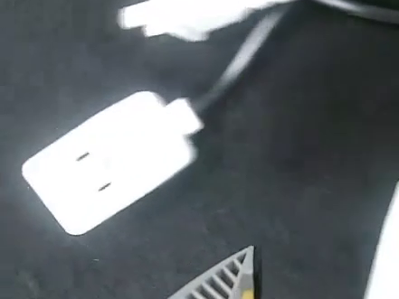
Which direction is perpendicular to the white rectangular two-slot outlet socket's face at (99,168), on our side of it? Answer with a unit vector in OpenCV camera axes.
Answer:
[-0.10, 0.08, -0.99]
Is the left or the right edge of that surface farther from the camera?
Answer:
Left
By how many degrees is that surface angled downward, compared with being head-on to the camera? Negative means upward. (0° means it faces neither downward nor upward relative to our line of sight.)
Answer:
8
